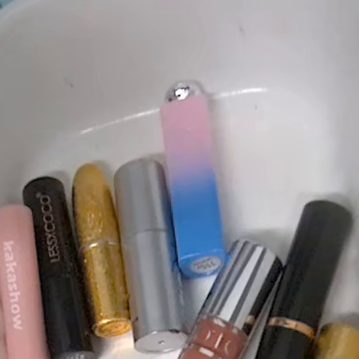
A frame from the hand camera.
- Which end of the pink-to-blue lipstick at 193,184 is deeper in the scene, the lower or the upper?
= upper
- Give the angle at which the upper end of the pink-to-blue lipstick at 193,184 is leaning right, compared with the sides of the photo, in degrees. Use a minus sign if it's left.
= -6
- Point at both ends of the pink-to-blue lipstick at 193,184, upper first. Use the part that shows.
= 182,82 and 203,277
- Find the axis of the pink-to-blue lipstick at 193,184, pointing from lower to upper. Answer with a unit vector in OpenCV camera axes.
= [-0.11, -0.83, 0.54]
